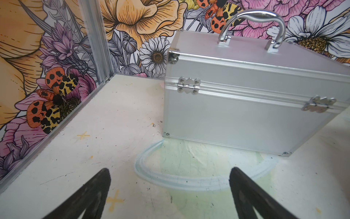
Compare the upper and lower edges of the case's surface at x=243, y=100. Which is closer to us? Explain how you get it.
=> Normal (right, down, forward): x=-0.10, y=0.63, z=-0.77
Result: The upper edge
